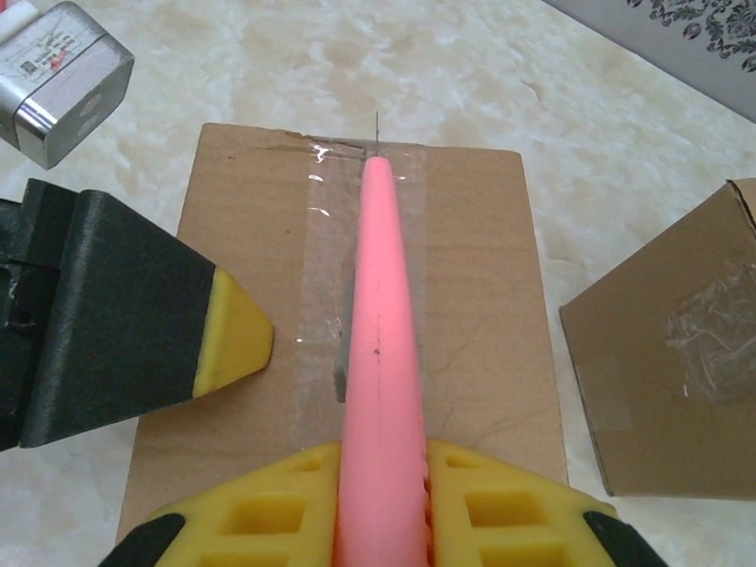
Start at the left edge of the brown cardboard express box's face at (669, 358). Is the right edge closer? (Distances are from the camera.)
Yes
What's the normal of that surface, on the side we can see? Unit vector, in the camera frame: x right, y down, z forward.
(-0.99, 0.07, -0.14)
